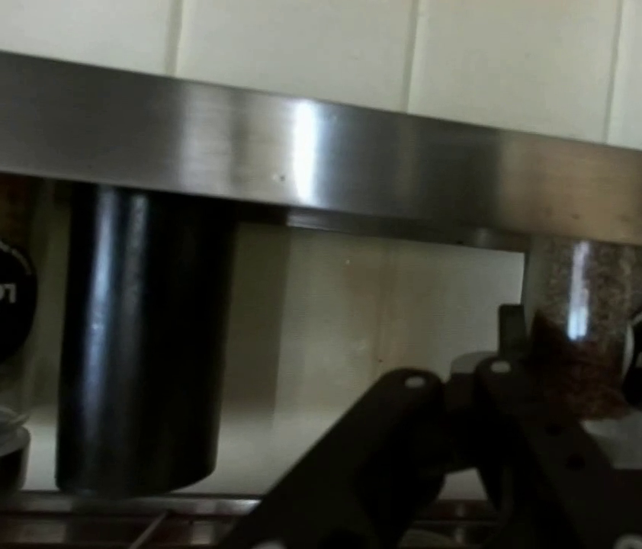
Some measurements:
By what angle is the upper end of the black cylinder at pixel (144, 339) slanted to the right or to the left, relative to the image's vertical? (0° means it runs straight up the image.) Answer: 4 degrees right
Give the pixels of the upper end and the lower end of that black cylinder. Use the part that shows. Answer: (154, 191) and (133, 497)
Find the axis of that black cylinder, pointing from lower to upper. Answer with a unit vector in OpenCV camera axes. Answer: [0.08, -0.99, -0.06]
